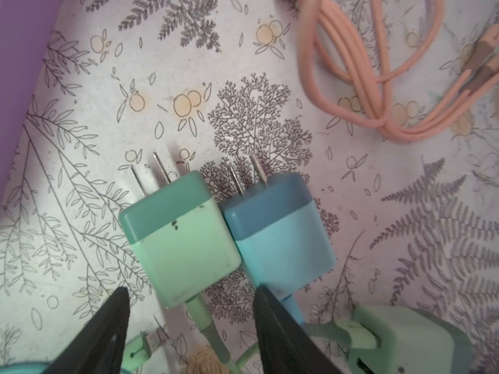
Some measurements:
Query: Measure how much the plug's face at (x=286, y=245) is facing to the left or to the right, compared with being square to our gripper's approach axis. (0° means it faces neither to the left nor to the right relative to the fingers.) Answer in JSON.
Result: {"direction": "right", "degrees": 7}
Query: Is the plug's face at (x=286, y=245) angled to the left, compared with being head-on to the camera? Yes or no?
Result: no
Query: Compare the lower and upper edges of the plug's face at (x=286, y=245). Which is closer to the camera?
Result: upper
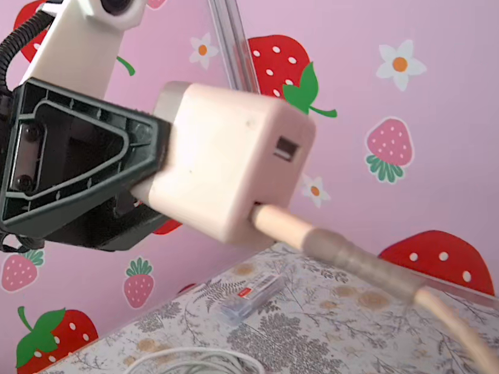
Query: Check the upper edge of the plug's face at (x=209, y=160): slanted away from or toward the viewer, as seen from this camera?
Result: away
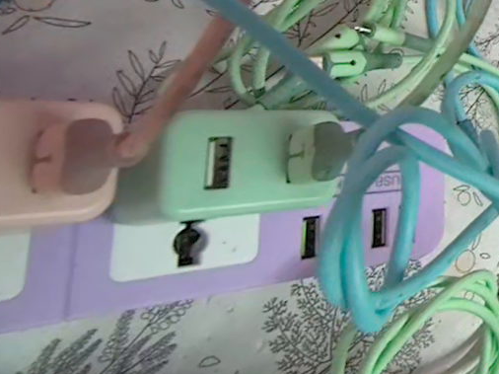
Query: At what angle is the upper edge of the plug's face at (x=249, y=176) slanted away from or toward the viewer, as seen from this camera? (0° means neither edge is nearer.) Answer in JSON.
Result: {"direction": "away", "degrees": 2}
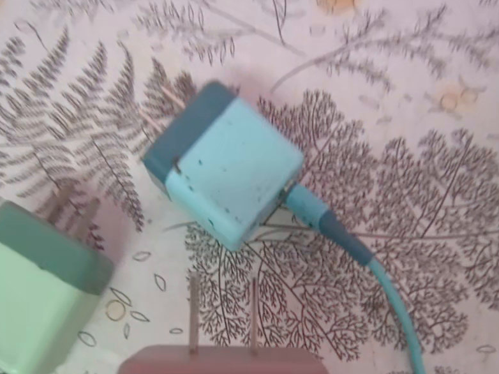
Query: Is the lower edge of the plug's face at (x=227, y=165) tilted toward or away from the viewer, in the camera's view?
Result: toward
